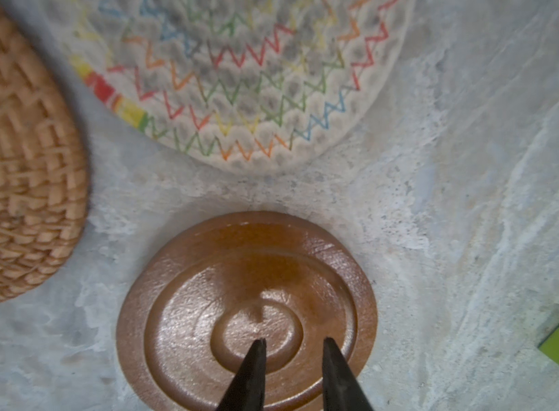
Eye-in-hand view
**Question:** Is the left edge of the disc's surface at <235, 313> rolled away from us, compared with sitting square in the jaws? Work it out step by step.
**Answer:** Normal (right, down, forward): [0.12, 0.29, -0.95]
Line between the fingertips: [1.00, 0.01, -0.06]
Result: No

